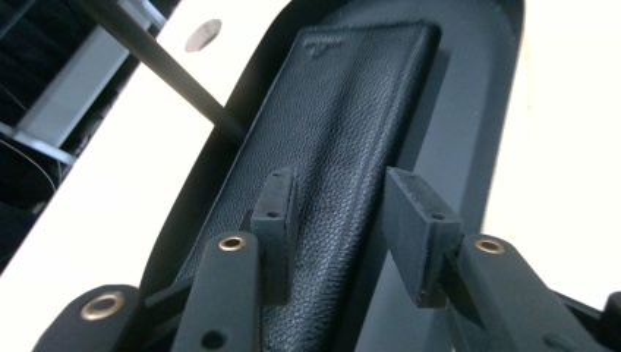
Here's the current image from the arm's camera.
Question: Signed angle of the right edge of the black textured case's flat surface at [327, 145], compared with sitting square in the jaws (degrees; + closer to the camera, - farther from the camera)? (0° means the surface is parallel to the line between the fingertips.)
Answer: 23

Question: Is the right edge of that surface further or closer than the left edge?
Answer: Closer

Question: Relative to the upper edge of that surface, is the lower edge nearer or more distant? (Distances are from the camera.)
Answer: Nearer

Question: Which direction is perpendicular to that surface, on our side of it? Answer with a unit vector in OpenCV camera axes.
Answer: x=-0.40, y=-0.44, z=-0.80

